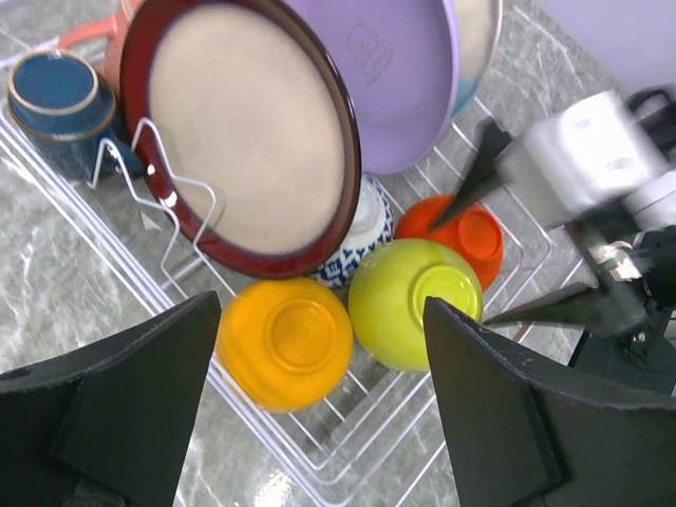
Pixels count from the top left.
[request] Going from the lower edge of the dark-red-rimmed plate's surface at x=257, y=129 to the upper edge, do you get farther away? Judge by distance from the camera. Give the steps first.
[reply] Normal (right, down, forward): (-0.47, 0.46, -0.75)
Result: No
